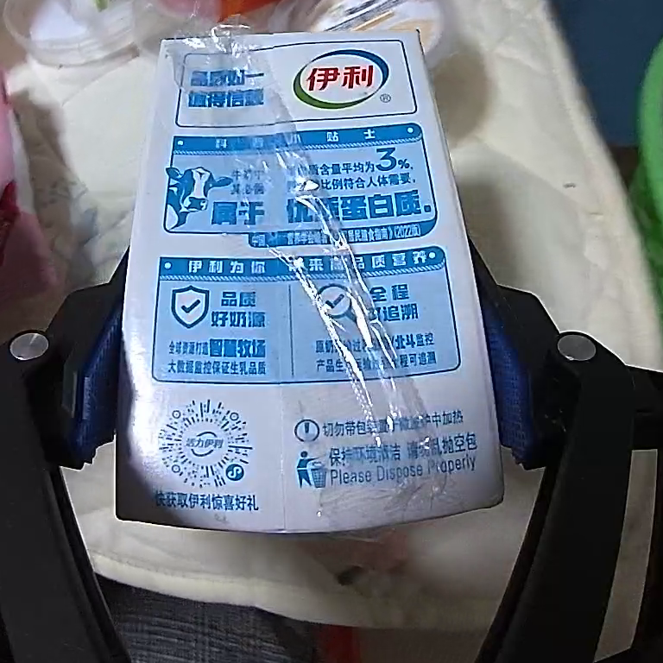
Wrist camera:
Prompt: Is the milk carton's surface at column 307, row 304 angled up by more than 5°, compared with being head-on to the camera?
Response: yep

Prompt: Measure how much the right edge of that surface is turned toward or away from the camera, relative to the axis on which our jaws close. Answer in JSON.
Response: {"direction": "toward", "degrees": 1}

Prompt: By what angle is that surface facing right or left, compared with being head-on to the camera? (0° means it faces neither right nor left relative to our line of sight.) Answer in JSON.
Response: {"direction": "none", "degrees": 0}

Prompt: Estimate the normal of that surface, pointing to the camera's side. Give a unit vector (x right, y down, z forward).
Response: x=0.04, y=-0.21, z=-0.98

